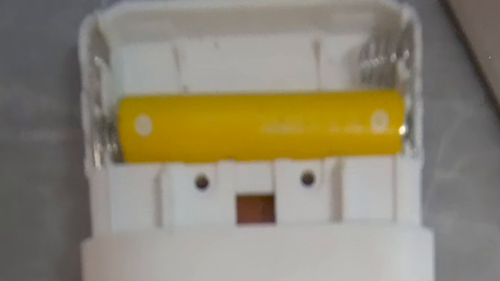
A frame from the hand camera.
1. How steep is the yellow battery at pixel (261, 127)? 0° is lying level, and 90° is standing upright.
3 degrees.
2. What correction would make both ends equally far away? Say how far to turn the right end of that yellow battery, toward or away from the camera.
Turn it 1 degree away from the camera.
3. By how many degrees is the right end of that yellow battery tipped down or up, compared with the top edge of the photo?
2 degrees up.
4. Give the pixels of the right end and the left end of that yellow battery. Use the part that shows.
(405, 123) and (117, 131)
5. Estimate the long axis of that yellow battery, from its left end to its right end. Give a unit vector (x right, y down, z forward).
[1.00, -0.04, -0.03]
